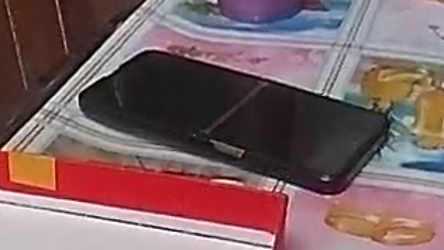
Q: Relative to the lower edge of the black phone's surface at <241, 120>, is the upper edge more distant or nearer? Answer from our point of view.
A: More distant.
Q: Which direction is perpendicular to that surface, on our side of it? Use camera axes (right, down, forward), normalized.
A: [-0.02, -0.85, -0.52]
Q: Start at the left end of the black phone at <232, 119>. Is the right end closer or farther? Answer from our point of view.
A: Closer.
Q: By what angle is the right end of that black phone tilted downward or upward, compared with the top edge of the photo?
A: 17 degrees downward.
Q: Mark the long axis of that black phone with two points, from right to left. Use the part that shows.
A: <379, 167> and <83, 76>
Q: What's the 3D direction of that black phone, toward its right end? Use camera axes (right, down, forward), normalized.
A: [0.85, 0.25, -0.46]
